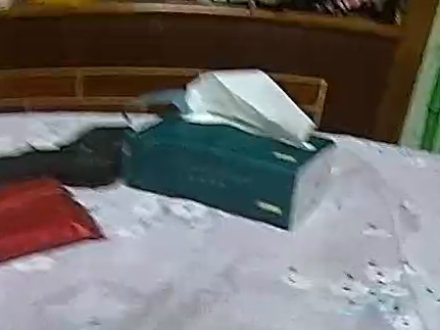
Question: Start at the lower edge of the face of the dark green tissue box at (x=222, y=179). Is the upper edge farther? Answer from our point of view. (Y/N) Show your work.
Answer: Normal (right, down, forward): x=-0.44, y=0.21, z=-0.87
Result: N

